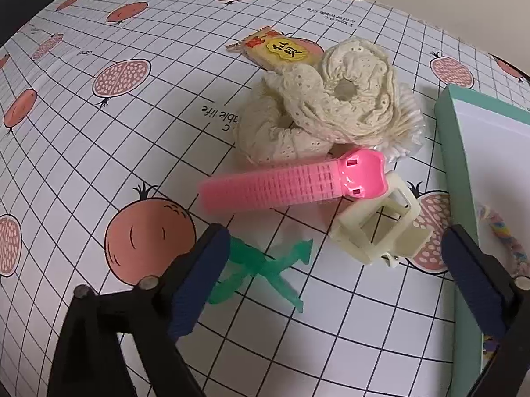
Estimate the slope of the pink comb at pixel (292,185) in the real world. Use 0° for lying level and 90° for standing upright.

13°.

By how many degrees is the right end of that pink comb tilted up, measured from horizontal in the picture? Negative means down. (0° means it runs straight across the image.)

9

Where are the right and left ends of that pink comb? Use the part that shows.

(386,170) and (200,198)

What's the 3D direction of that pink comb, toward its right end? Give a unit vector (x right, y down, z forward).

(0.97, -0.14, -0.22)

